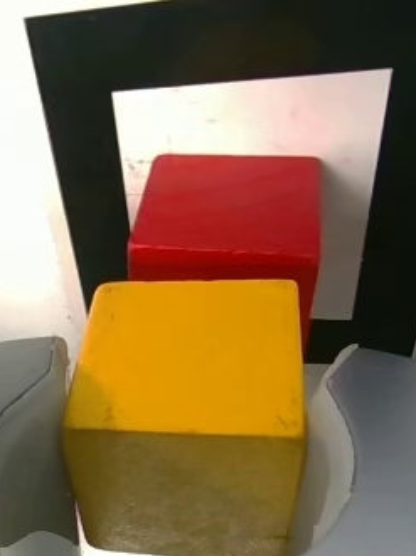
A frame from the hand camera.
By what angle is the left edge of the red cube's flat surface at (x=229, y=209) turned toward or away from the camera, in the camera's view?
5 deg toward the camera.
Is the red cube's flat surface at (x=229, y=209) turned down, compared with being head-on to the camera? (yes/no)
No.
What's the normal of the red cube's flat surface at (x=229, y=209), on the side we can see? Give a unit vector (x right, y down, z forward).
x=0.04, y=-0.77, z=-0.63
